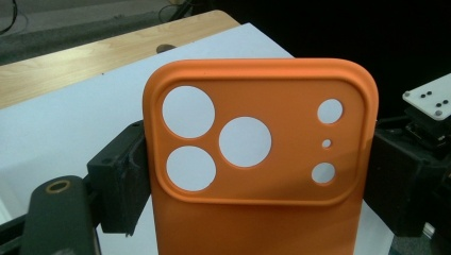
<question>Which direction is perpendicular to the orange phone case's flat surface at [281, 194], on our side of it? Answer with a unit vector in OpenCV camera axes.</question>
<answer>x=-0.04, y=0.23, z=-0.97</answer>
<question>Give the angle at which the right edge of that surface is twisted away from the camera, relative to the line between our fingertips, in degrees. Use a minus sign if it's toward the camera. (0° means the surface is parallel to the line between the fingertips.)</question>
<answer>-2</answer>
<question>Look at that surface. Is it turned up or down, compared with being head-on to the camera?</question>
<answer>Down.</answer>
